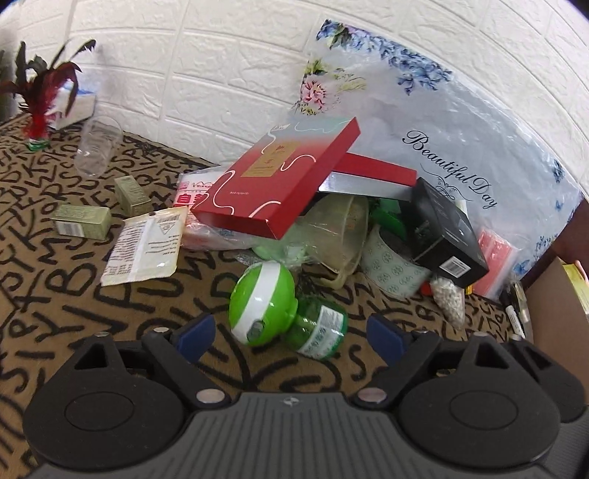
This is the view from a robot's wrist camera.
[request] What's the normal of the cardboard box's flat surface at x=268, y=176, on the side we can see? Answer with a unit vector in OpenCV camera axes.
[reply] [-0.39, -0.63, -0.67]
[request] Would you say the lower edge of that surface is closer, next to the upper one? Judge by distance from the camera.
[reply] Yes.
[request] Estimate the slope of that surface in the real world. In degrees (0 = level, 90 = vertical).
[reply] 42°.
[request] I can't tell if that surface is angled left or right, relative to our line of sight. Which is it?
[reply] Left.
